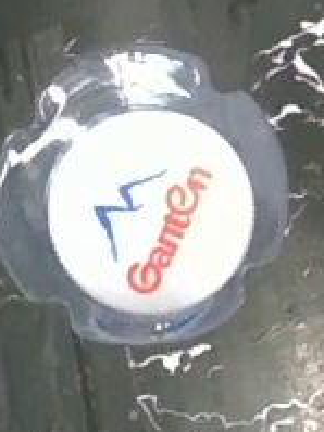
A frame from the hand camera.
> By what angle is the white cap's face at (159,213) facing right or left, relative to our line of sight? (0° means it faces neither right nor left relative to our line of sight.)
right by 1°
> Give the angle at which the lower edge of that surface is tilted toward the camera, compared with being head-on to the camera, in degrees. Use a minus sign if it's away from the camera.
-6
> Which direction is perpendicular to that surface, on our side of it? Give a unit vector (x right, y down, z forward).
x=0.02, y=0.10, z=-1.00
